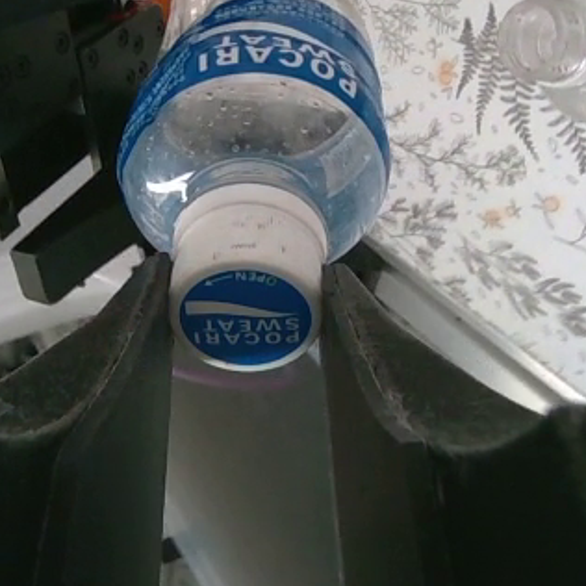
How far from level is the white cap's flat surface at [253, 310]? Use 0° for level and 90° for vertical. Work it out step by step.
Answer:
Normal (right, down, forward): x=0.02, y=0.54, z=-0.84
Up: x=-0.79, y=0.16, z=-0.59
Result: 55 degrees
